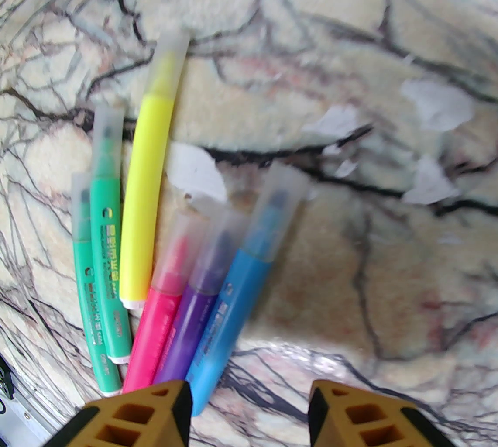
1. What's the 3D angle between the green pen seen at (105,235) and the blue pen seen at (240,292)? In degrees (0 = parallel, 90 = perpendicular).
24°
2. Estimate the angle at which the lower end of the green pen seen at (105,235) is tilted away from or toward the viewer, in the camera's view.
6° away
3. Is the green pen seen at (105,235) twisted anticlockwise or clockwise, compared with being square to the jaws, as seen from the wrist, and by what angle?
0°
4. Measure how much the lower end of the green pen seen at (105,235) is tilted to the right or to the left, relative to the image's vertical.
3° right
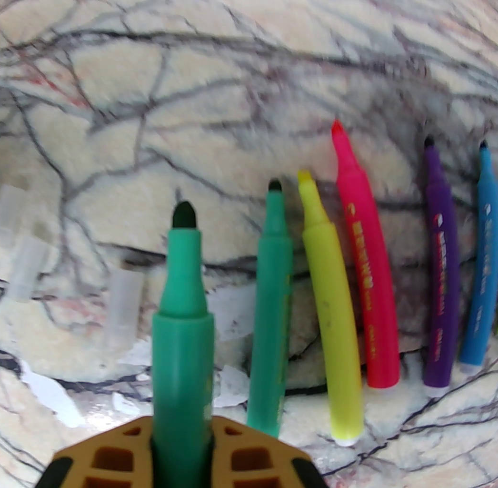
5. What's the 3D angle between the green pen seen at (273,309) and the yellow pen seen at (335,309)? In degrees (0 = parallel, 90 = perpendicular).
13°
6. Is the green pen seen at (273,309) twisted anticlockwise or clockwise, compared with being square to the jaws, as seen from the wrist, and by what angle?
4° clockwise
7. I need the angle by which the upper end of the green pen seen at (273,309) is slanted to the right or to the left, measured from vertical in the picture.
3° right
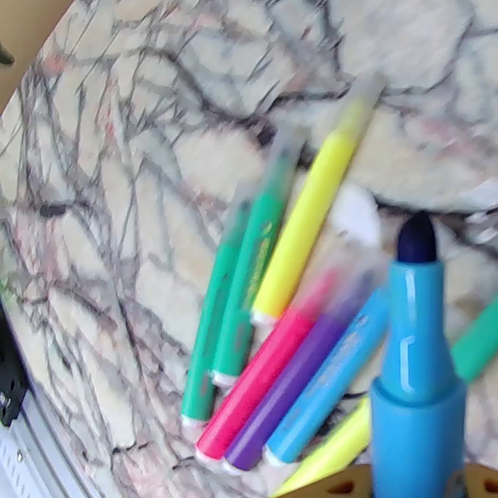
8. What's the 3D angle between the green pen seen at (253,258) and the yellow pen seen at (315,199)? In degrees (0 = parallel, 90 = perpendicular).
8°
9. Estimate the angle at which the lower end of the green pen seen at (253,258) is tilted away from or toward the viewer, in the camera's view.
6° toward
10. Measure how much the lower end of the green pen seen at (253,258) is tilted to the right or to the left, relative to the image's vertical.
16° left
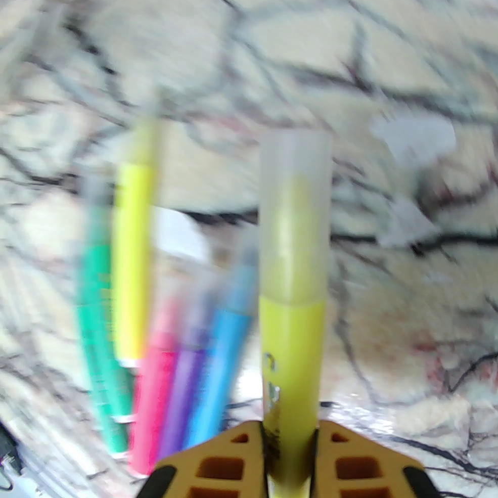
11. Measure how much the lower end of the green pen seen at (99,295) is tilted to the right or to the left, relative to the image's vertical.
5° right
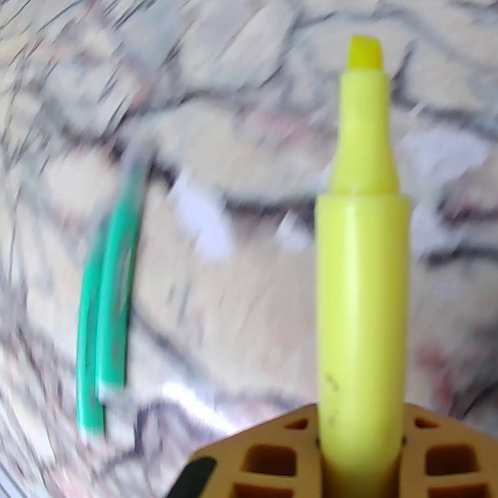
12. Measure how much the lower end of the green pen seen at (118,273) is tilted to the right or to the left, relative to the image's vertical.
7° left
